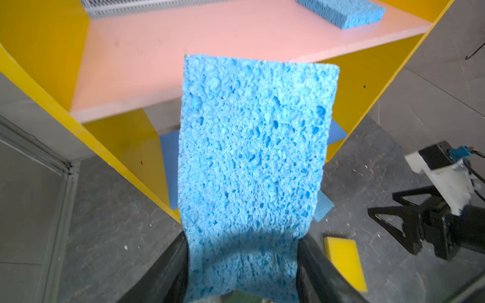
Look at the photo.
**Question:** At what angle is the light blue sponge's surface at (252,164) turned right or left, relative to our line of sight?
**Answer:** 0°.

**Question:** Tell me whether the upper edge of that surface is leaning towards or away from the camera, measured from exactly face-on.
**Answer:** Towards.

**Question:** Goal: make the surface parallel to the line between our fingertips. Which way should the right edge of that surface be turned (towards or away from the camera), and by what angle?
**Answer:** Turn it away from the camera by 4°.

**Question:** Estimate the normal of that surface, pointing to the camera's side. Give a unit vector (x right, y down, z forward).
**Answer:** (-0.06, 0.21, -0.98)

